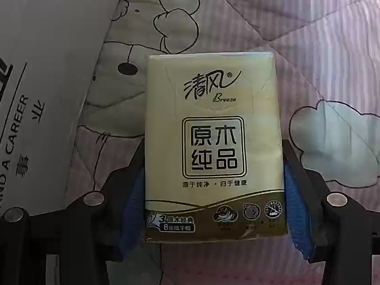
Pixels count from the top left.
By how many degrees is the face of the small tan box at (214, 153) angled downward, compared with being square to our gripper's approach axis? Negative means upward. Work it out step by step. Normal (right, down, forward): x=-0.08, y=-0.12, z=-0.99
Fingers: x=0.07, y=-0.49, z=0.87
Result: -36
